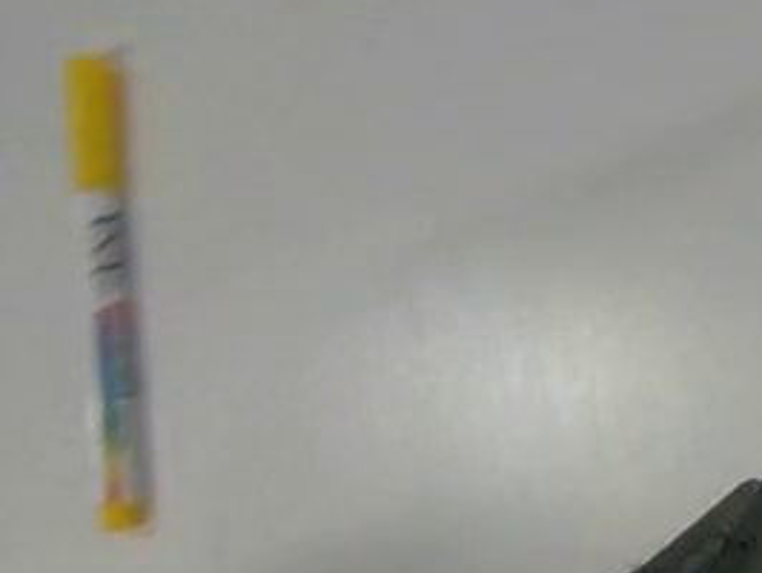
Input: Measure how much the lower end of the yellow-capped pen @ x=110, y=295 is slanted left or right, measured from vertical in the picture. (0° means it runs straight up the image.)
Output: 4° right
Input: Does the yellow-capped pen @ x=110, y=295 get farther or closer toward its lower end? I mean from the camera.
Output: Closer
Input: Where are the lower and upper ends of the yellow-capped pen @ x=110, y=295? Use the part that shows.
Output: x=127, y=528 and x=92, y=54
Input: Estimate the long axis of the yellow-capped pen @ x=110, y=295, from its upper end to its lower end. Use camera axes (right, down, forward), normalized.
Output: [0.08, 0.96, -0.27]
